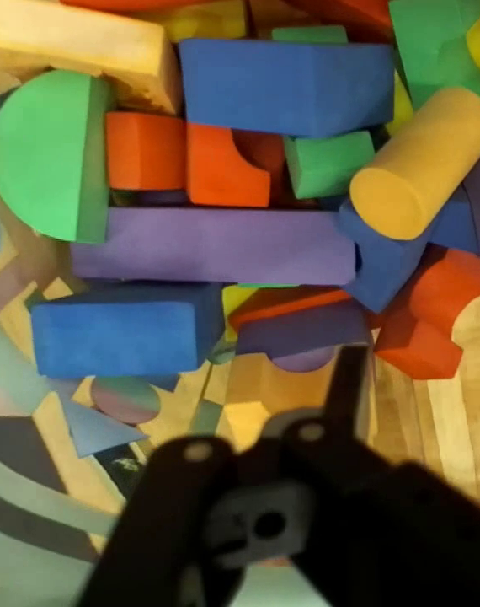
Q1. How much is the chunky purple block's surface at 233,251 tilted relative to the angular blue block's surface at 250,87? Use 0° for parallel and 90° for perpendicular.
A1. 21 deg.

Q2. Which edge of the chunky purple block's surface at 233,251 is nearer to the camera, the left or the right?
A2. Right.

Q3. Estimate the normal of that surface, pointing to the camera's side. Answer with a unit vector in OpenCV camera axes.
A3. (-0.34, 0.12, -0.93)

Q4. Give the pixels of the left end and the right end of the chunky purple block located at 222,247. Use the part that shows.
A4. 71,243 and 355,250

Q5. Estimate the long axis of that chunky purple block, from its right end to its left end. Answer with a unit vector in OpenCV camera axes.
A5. (-0.94, -0.03, 0.33)

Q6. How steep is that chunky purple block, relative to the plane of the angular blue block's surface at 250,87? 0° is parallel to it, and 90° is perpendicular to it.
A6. 13 deg.

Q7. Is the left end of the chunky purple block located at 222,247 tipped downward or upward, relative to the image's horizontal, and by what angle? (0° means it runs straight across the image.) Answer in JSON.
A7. {"direction": "up", "degrees": 1}

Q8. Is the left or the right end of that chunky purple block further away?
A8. Left.

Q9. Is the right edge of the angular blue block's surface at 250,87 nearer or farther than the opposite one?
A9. Nearer.

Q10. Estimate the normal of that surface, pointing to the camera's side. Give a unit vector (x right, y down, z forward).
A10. (-0.52, 0.40, -0.76)

